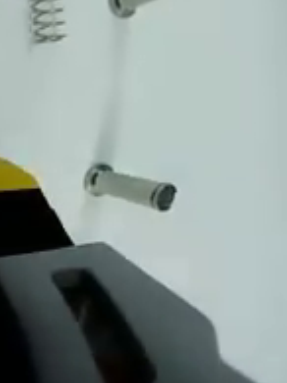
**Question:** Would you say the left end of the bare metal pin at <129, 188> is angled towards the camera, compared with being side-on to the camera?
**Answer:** No

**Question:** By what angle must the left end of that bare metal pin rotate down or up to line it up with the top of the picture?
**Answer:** Turn it down by 15 degrees

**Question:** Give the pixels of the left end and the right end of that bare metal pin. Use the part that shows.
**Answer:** <85, 175> and <174, 199>

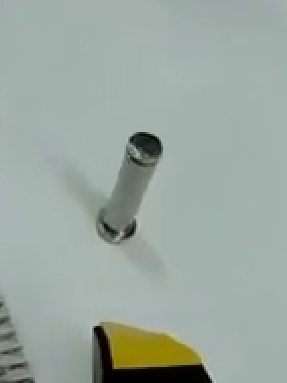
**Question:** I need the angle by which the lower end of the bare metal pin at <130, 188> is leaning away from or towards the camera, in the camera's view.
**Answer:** Away by 56 degrees

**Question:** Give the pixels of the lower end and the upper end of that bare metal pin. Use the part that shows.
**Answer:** <107, 241> and <151, 134>

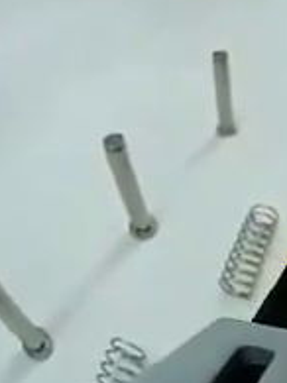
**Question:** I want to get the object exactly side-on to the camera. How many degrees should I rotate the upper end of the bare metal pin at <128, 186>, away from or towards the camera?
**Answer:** Turn it away from the camera by 41 degrees

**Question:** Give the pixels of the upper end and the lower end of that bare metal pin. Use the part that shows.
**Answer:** <111, 133> and <149, 238>

